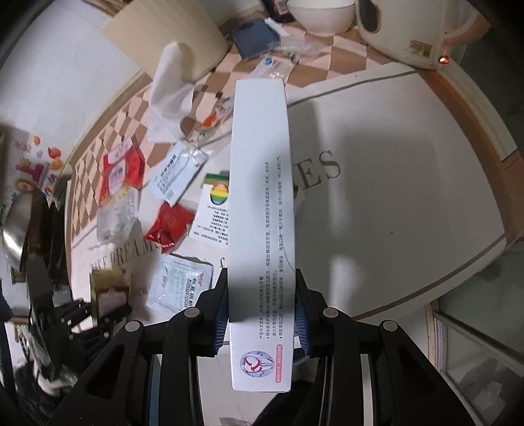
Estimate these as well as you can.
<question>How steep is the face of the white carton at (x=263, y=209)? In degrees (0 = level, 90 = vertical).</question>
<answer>17°</answer>
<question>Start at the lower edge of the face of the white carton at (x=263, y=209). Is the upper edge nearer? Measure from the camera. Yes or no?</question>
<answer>No</answer>
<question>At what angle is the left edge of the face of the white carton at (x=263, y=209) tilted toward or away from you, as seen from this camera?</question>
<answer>3° away</answer>
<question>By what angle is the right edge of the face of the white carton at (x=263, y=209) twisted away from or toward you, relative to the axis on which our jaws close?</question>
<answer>3° toward</answer>
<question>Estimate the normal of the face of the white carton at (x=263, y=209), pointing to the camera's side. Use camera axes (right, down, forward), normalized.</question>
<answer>[-0.05, -0.21, -0.98]</answer>
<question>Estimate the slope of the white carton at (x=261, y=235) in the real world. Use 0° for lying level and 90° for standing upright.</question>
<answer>1°</answer>
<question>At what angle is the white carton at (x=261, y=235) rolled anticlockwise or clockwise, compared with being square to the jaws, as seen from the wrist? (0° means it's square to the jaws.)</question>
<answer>0°</answer>
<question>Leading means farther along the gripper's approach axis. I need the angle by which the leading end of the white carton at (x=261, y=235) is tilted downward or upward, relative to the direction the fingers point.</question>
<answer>65° up</answer>
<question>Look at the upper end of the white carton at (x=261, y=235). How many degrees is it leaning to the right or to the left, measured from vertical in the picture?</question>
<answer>0°</answer>
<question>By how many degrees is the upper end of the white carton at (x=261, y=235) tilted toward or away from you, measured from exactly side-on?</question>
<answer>13° away</answer>
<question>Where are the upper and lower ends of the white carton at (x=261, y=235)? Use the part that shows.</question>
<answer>(x=262, y=78) and (x=260, y=392)</answer>
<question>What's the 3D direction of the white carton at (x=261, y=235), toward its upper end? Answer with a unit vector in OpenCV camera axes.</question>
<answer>[0.01, -0.97, 0.22]</answer>
